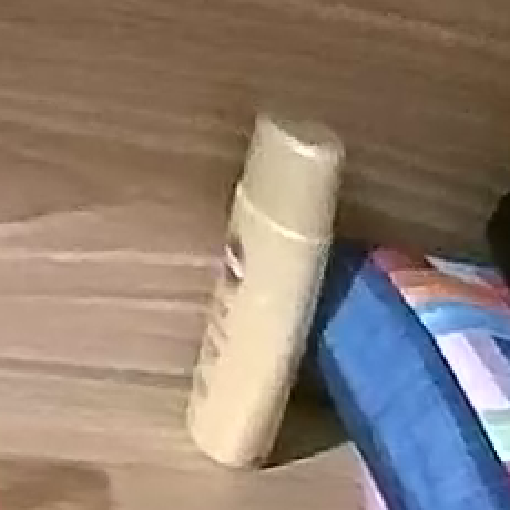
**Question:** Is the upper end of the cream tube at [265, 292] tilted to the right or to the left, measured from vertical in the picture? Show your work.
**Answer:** Ends: upper [299, 120]; lower [222, 464]
Result: to the right

